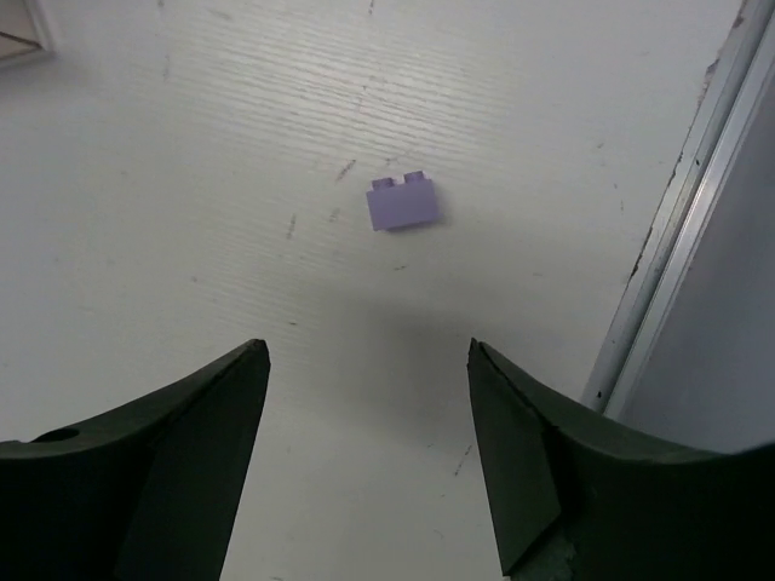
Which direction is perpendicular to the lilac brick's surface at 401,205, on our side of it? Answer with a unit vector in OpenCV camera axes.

x=-0.08, y=0.19, z=-0.98

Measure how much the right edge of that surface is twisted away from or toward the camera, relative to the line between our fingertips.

4° toward the camera

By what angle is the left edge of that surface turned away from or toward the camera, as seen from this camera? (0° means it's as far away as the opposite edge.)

3° away from the camera

